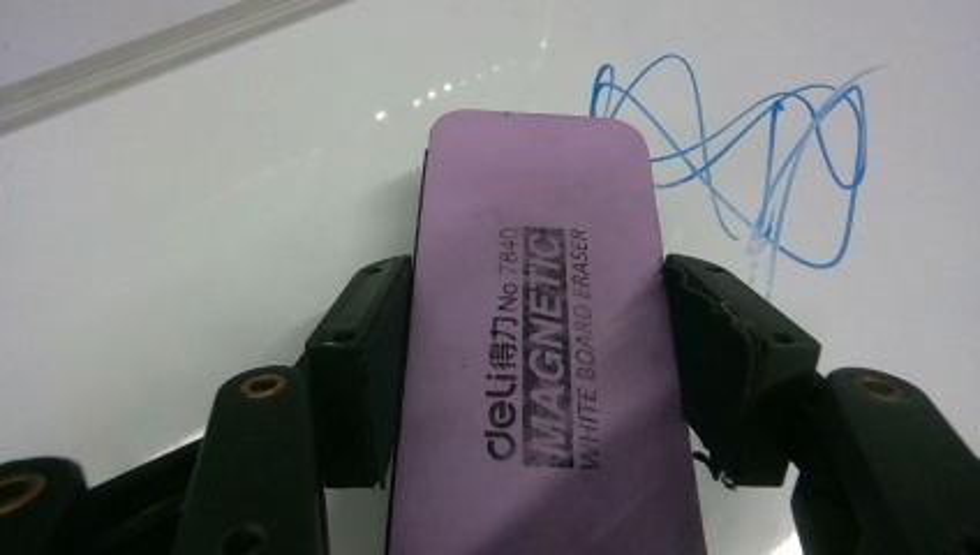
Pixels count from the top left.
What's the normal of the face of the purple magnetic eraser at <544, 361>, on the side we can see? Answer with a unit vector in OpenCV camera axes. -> (0.03, -0.41, -0.91)
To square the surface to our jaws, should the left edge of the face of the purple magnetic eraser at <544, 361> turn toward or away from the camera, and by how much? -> turn it 2° away from the camera
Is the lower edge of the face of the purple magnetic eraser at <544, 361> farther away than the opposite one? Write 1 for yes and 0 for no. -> 0
